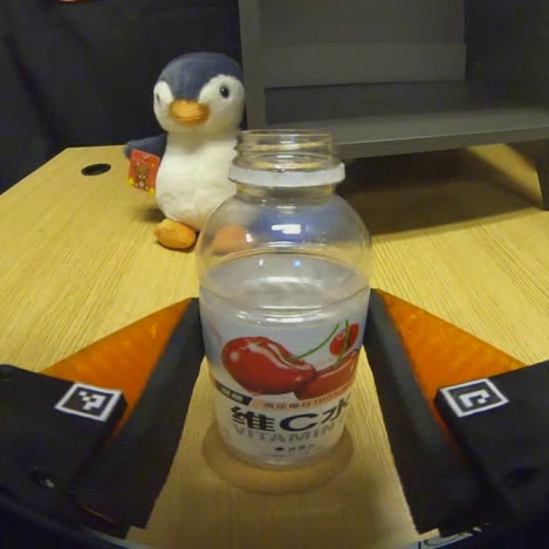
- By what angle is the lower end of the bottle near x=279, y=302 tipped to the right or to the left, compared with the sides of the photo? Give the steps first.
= Ends: lower x=273, y=468; upper x=284, y=130
Result: Left by 2°
